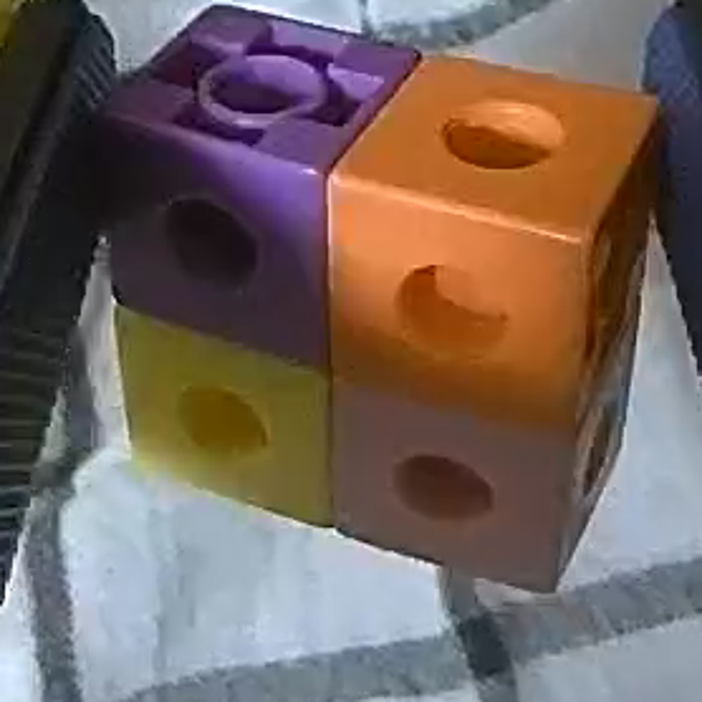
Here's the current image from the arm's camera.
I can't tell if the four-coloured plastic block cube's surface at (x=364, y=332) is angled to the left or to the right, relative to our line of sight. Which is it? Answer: to the left
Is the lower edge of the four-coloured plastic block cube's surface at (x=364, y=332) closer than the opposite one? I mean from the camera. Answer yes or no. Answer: no
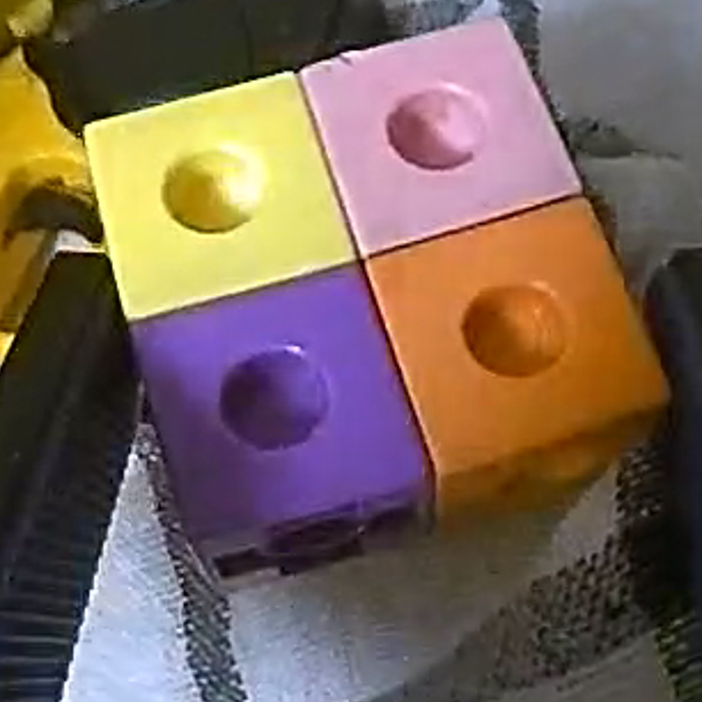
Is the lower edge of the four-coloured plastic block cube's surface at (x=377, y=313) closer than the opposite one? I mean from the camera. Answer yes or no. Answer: yes
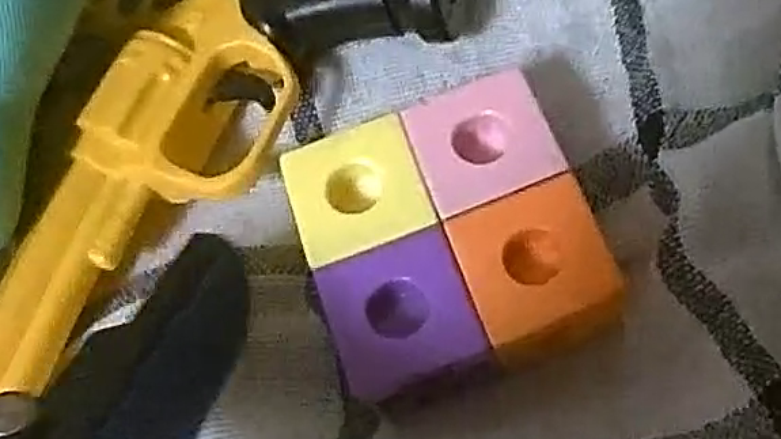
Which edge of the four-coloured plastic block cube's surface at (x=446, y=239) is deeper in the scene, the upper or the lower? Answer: the upper edge
